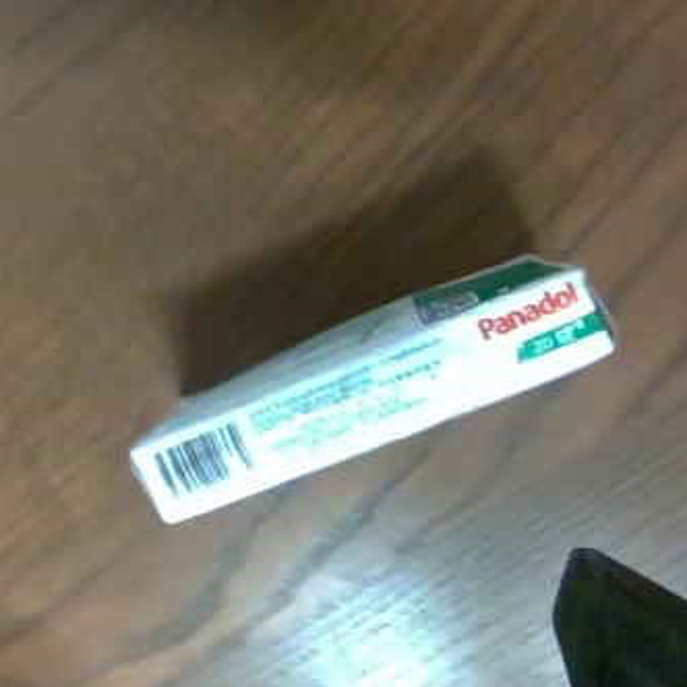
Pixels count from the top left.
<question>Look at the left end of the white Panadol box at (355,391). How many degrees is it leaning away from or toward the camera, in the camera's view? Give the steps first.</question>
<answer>Ends: left (140,485); right (594,287)
Axis, right to left (right, down, forward): (-0.90, 0.42, 0.11)
Result: Away from the camera by 8°.</answer>
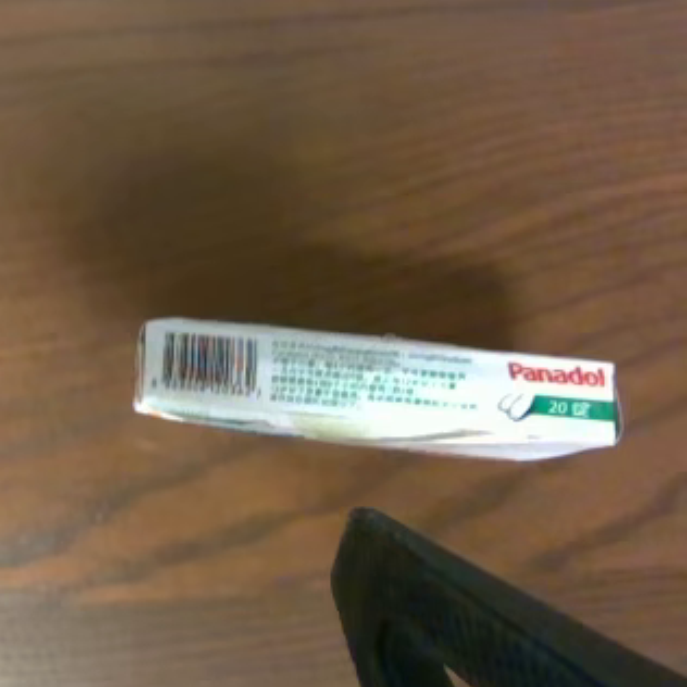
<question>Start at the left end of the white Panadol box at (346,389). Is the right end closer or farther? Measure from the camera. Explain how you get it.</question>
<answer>Ends: right (620,429); left (138,359)
Axis, left to right (right, down, forward): (0.95, 0.13, 0.27)
Result: Farther.</answer>
